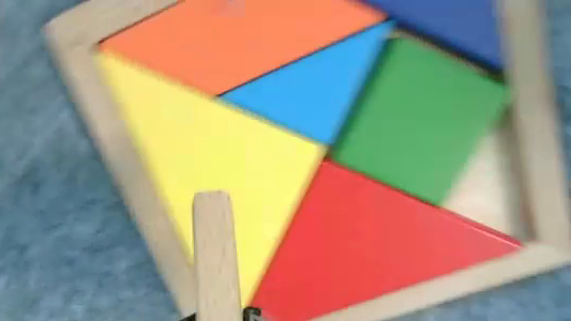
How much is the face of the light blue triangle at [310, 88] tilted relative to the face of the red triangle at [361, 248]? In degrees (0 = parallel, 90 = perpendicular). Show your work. Normal (right, down, forward): x=0.02, y=0.18, z=-0.98
Other normal: x=0.04, y=0.21, z=-0.98
Result: 2 degrees.
